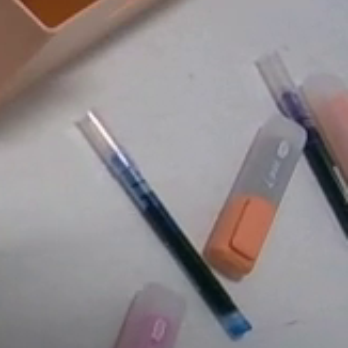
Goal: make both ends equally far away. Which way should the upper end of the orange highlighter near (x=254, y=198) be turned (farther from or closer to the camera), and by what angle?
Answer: turn it 47 deg closer to the camera
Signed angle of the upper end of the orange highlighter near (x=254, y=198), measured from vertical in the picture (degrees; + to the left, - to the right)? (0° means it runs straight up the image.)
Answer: -23
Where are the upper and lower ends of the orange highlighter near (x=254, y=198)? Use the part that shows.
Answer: (x=288, y=117) and (x=222, y=276)
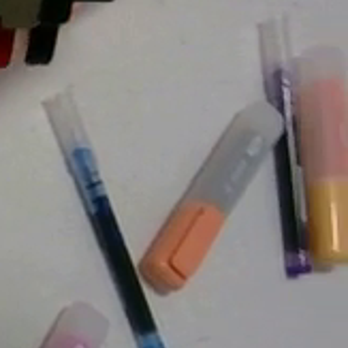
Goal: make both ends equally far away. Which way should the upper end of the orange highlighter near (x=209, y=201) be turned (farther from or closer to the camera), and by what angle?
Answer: turn it 40 deg closer to the camera
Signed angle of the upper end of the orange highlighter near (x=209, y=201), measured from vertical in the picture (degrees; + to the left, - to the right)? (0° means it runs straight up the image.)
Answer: -32
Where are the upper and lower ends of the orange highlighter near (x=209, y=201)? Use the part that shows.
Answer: (x=270, y=103) and (x=154, y=289)
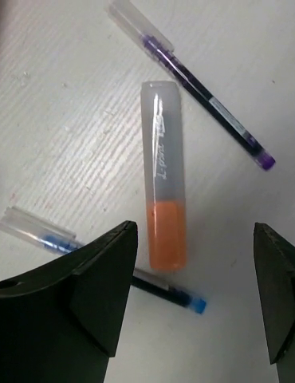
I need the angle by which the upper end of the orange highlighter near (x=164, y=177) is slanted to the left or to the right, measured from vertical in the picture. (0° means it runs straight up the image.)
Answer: 2 deg left
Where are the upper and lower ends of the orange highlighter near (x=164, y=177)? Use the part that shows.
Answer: (x=161, y=81) and (x=167, y=271)
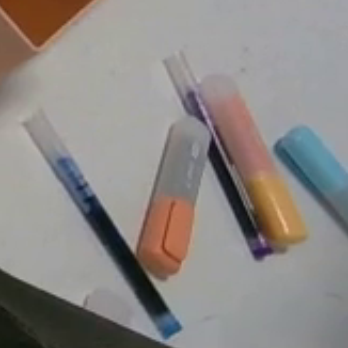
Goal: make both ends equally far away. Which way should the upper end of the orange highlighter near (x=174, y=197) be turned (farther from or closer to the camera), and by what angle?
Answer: turn it 44 deg closer to the camera
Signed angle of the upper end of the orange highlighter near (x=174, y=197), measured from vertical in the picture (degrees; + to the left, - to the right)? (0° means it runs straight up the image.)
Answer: -13
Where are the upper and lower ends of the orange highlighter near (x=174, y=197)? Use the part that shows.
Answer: (x=193, y=118) and (x=156, y=276)
